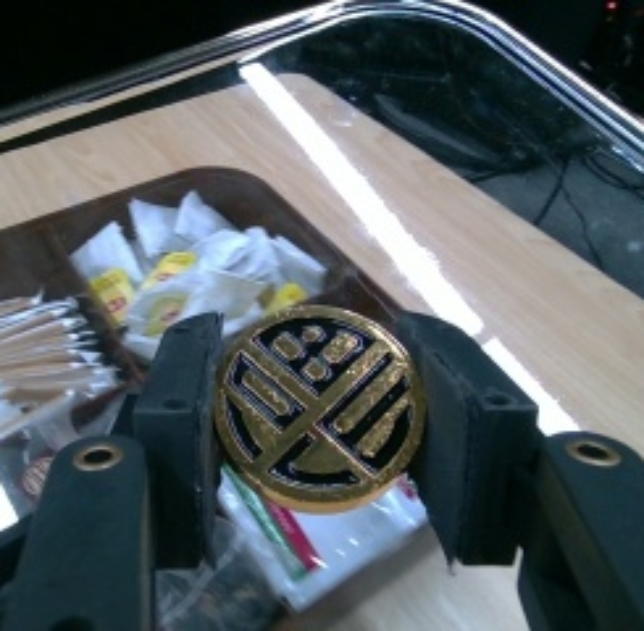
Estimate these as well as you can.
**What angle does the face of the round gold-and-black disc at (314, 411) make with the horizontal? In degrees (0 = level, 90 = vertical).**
6 deg.

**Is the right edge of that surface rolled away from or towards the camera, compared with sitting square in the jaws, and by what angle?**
2 deg towards.

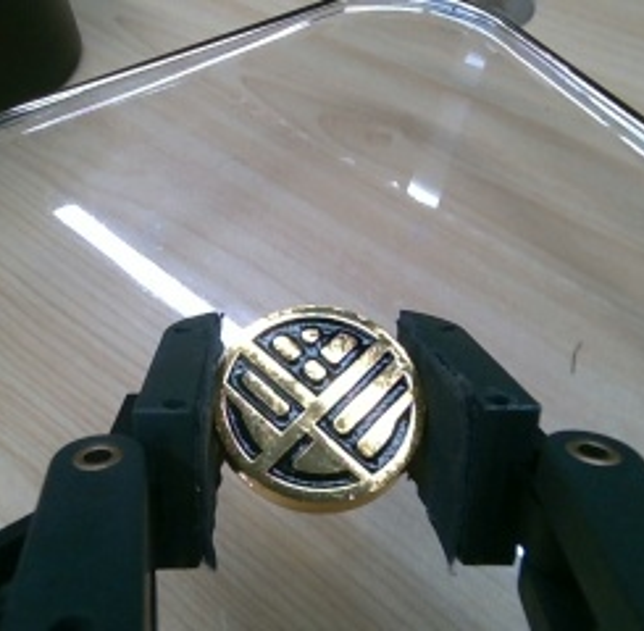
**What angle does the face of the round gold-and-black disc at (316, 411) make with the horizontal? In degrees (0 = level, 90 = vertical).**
3 deg.

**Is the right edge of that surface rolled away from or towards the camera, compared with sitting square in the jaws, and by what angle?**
5 deg towards.

